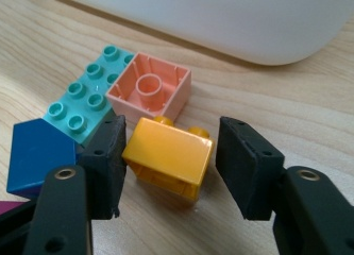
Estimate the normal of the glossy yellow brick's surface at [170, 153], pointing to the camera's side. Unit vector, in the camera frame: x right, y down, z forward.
x=-0.01, y=-0.45, z=-0.89
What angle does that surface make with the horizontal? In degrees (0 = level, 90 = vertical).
2°.
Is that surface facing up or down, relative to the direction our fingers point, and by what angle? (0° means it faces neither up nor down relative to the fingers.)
Up by 45°.
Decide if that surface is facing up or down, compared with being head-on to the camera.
Up.
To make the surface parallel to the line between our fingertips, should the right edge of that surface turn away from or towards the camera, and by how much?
Turn it away from the camera by 6°.
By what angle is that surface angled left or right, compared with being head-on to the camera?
Left by 2°.
